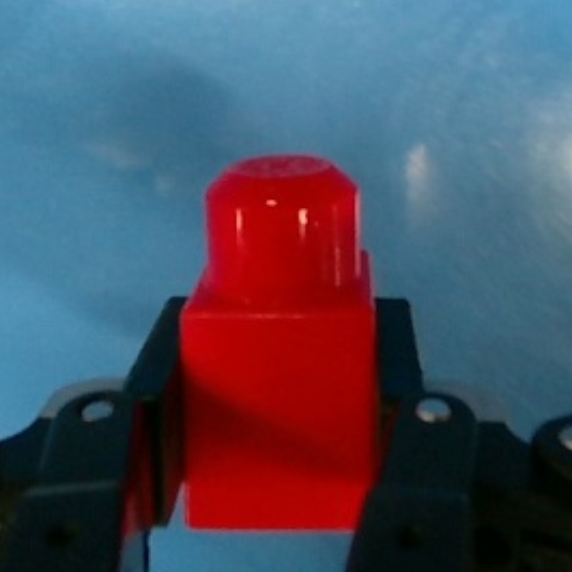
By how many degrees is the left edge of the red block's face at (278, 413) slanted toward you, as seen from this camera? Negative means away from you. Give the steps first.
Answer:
Normal (right, down, forward): [-0.08, 0.30, -0.95]
Result: -6
